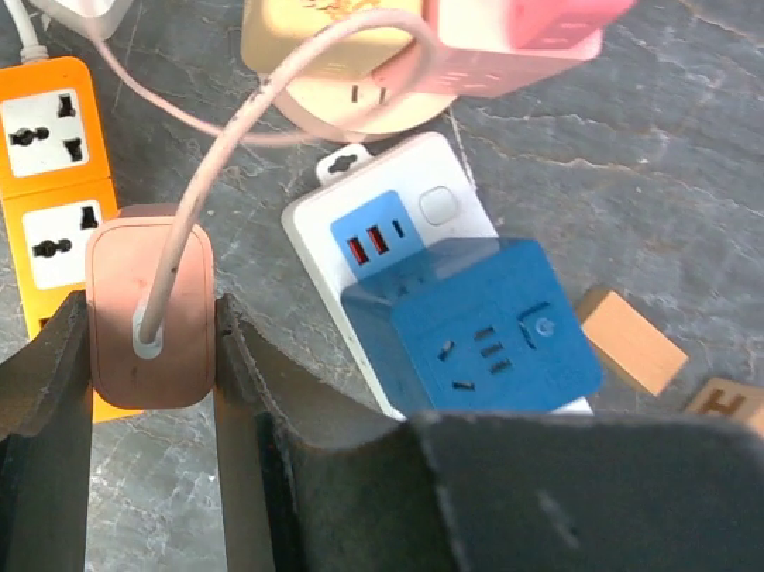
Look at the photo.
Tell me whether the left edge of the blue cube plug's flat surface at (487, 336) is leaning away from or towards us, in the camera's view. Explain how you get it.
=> Normal (right, down, forward): (0.34, 0.06, -0.94)
Result: Towards us.
